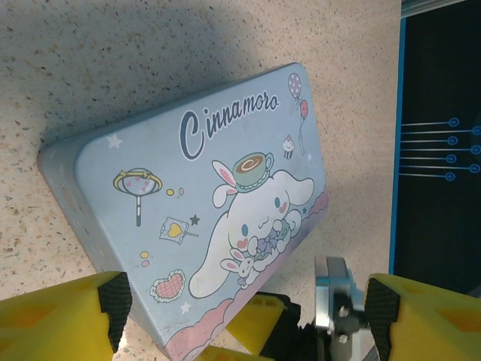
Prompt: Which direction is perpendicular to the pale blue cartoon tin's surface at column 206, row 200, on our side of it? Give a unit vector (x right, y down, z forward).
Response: (0.71, 0.08, -0.70)

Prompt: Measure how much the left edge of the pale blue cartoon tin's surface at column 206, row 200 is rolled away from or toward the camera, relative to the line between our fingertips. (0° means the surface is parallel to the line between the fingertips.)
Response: 47 degrees toward

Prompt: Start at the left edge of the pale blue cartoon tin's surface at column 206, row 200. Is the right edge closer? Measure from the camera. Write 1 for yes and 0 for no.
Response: 0

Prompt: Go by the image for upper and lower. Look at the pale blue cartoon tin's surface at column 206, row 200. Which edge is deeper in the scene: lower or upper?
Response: lower

